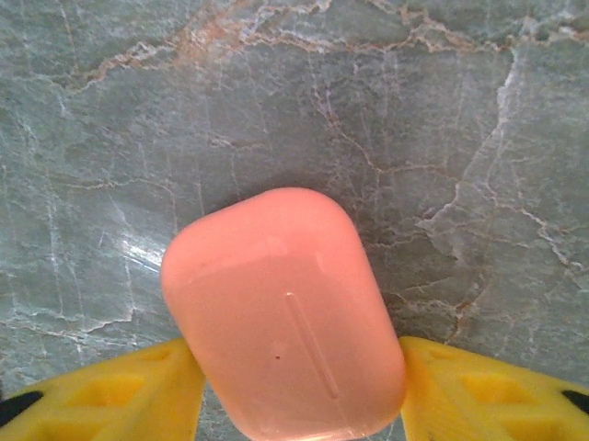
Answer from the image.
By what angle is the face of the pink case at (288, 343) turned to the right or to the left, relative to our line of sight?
8 degrees to the left
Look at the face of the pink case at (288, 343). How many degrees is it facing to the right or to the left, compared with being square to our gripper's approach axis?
5 degrees to the left
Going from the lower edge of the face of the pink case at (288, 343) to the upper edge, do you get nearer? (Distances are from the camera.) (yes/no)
Yes
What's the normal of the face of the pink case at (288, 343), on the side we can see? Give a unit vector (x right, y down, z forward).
x=-0.09, y=0.31, z=-0.95
